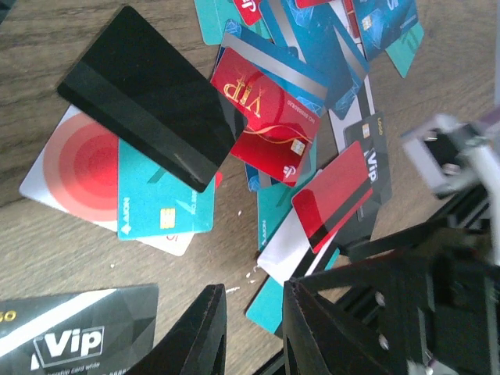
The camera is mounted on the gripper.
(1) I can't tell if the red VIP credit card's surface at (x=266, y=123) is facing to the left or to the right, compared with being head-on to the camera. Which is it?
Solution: right
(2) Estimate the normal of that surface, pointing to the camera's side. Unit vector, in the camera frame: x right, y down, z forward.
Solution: (0.55, 0.13, -0.83)
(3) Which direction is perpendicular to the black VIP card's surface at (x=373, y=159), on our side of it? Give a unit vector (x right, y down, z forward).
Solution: (0.57, 0.12, -0.81)
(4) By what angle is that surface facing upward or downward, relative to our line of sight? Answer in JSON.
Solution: {"direction": "down", "degrees": 7}
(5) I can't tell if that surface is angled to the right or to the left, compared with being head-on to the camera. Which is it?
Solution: right
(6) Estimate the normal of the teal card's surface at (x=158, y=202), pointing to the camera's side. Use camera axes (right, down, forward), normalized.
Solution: (0.55, 0.13, -0.82)
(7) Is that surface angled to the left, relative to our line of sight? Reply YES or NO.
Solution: NO
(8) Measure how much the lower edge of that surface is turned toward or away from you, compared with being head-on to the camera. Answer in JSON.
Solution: {"direction": "away", "degrees": 11}
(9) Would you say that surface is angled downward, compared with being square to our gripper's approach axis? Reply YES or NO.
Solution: NO
